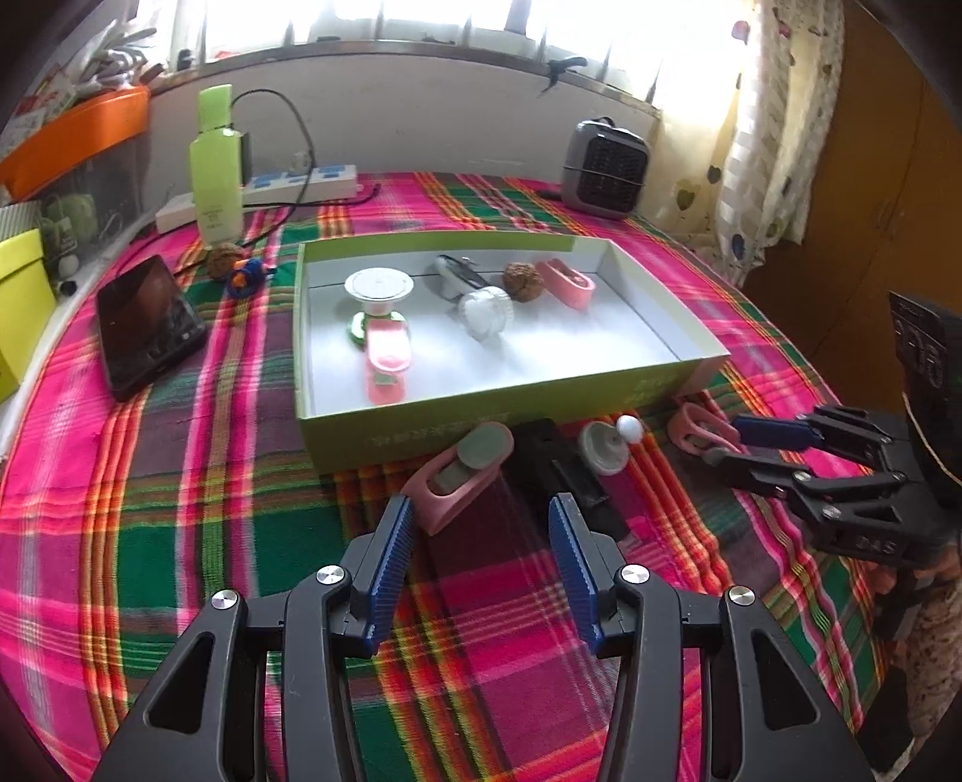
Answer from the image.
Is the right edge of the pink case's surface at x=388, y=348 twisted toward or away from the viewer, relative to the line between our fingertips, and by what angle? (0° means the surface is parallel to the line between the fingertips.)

12 deg away

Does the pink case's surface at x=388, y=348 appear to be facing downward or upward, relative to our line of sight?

Up

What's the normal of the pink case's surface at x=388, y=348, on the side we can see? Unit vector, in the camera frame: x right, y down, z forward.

x=0.22, y=-0.74, z=-0.63

